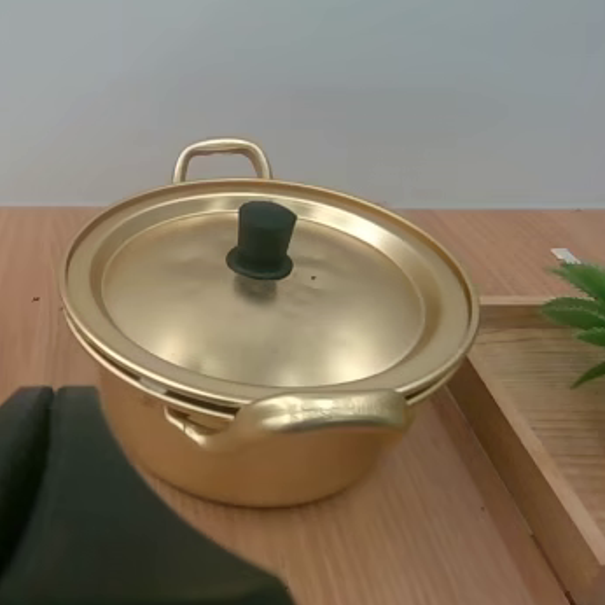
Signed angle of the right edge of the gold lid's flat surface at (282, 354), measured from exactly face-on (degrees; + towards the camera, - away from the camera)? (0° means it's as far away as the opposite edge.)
-9
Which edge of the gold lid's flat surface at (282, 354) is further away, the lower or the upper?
upper
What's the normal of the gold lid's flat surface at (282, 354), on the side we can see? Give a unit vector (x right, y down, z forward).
(0.11, -0.83, -0.55)
